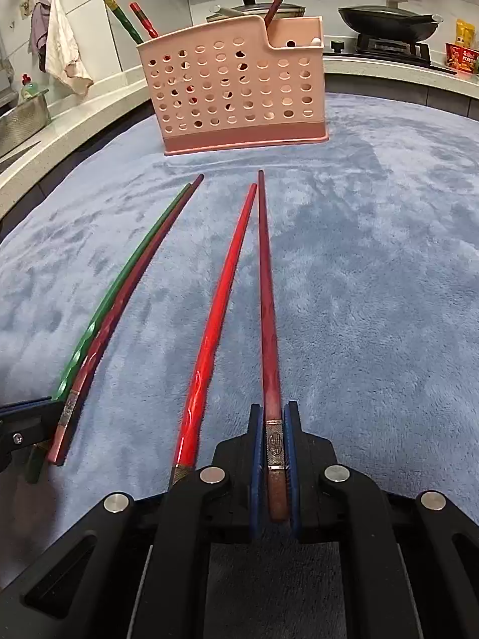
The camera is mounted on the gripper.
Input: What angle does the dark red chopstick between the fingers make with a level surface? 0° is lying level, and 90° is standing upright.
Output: 2°.
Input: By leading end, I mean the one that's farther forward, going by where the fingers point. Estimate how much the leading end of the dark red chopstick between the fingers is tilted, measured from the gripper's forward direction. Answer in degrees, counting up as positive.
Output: 41
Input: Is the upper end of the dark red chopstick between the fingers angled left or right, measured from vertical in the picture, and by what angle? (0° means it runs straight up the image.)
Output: Left by 3°.
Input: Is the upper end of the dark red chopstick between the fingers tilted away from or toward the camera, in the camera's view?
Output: Away.
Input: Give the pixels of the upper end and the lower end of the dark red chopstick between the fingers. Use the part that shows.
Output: (260,170) and (278,521)
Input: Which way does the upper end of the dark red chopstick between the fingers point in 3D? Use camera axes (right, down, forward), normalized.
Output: [0.01, -0.79, 0.62]
